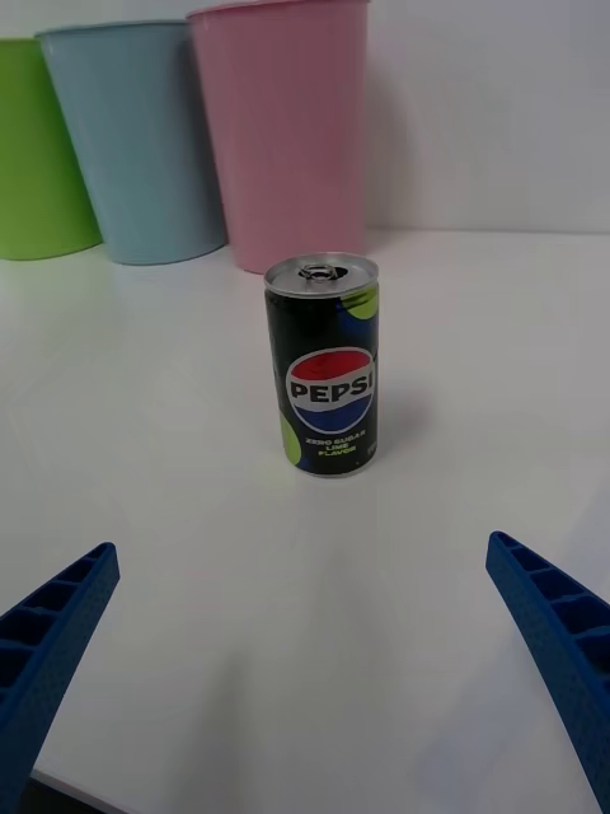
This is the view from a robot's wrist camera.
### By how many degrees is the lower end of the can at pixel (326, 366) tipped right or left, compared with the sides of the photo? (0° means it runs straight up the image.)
right by 3 degrees

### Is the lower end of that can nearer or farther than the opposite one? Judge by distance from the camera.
farther

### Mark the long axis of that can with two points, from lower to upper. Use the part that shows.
(331, 476) and (320, 253)

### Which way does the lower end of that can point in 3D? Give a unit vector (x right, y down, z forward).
[0.07, 0.83, 0.55]

